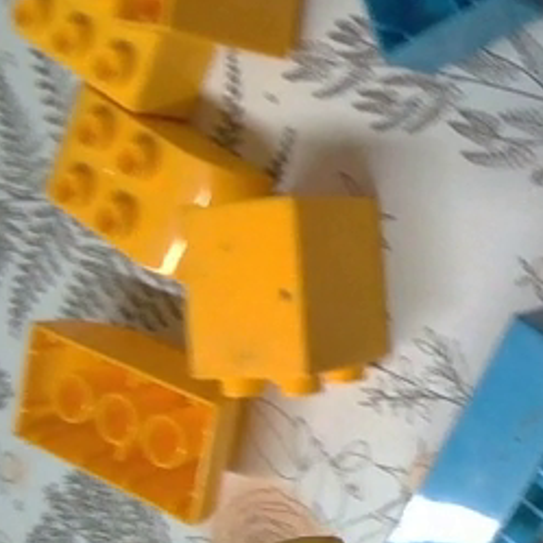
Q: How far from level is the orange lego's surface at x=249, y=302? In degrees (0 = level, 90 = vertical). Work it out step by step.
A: Normal (right, down, forward): x=-0.65, y=0.05, z=-0.76
Up: x=-0.65, y=0.05, z=-0.76
Result: 0°.
